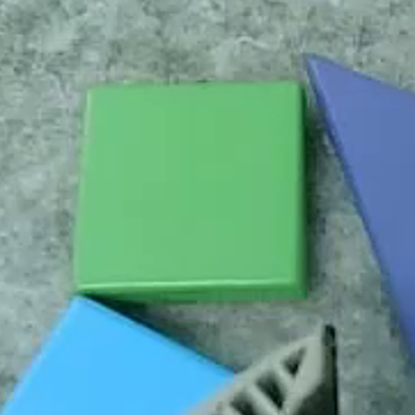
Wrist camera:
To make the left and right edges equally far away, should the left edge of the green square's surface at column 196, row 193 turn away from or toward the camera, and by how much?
Turn it toward the camera by 11 deg.
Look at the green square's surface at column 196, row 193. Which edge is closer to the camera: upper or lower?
The lower edge.
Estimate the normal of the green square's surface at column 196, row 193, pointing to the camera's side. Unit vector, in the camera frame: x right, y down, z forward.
x=-0.17, y=-0.37, z=-0.91
